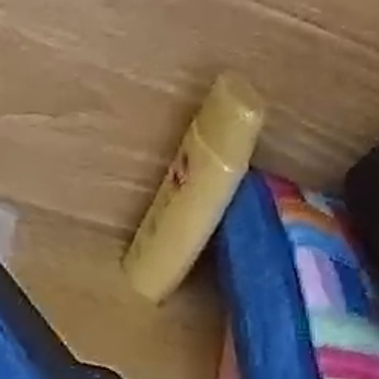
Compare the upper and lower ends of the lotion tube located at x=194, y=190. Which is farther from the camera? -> lower
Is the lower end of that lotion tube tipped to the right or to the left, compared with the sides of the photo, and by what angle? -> left by 26 degrees
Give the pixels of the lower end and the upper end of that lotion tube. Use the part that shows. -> x=138, y=297 and x=244, y=80
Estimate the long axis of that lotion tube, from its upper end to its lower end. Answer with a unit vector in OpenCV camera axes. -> [-0.41, 0.80, 0.44]
